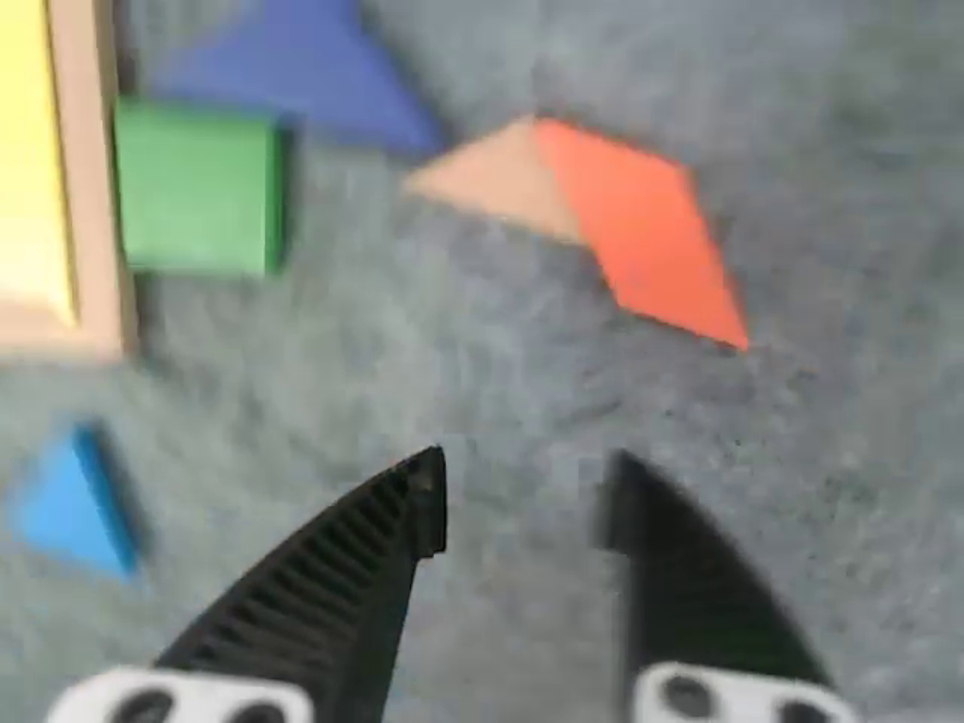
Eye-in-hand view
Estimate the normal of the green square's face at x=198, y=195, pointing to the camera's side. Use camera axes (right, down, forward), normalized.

(0.02, 0.28, -0.96)

